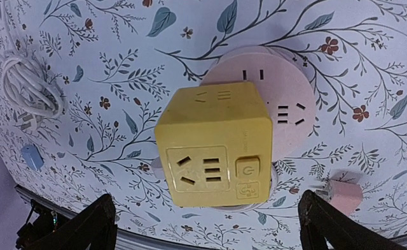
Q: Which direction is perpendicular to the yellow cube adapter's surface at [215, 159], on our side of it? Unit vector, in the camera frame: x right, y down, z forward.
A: (-0.08, 0.42, -0.90)
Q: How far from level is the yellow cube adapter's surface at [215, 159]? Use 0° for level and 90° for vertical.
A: 10°
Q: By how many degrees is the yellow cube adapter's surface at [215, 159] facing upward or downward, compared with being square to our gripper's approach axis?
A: 7° up
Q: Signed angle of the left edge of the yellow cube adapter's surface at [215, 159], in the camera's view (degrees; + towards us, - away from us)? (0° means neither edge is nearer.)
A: -2
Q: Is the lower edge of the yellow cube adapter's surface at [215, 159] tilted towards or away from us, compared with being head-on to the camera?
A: away
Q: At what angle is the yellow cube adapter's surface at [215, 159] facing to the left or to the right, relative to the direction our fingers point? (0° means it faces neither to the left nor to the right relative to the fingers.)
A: 5° left
